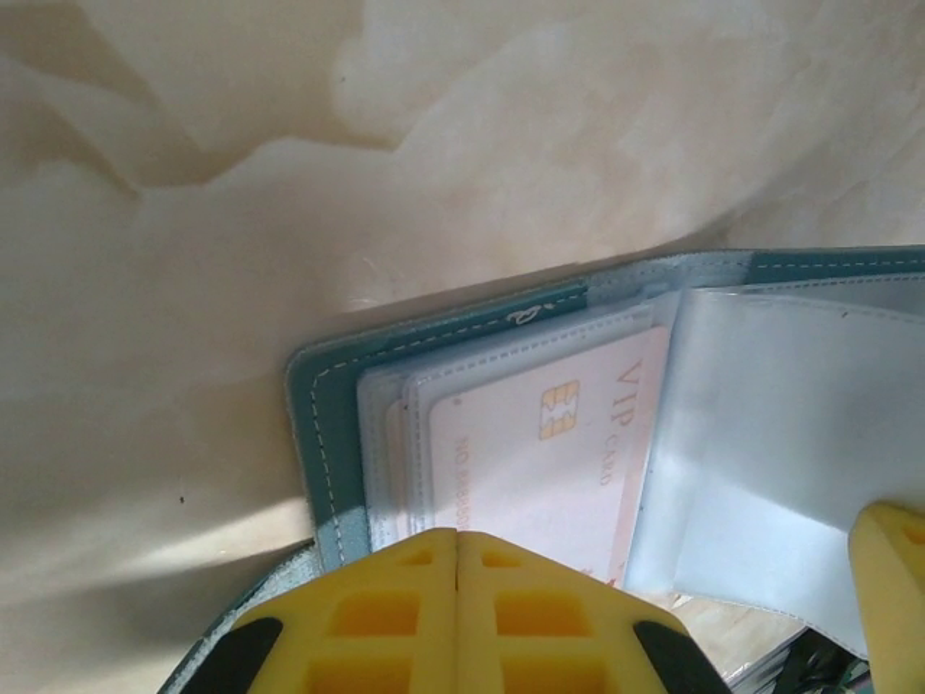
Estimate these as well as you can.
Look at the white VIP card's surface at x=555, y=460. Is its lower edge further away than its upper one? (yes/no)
Yes.

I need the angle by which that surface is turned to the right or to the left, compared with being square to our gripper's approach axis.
31° to the right.

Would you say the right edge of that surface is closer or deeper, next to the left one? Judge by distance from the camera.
Deeper.

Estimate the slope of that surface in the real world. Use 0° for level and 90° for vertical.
3°.

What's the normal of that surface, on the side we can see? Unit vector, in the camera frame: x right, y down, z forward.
x=0.52, y=0.37, z=-0.77

